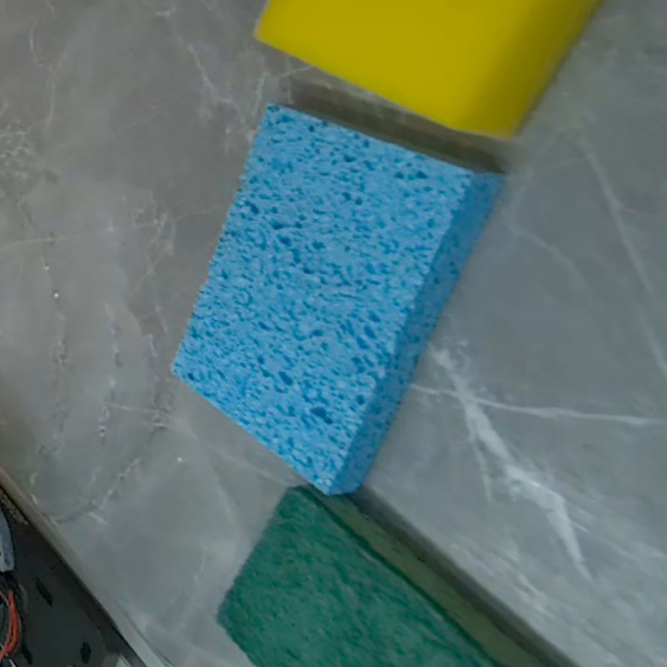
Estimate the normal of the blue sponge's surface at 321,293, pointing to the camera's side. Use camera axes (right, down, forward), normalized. x=-0.59, y=0.03, z=-0.81
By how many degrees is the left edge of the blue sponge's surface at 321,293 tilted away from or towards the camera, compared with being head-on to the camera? 36 deg away from the camera
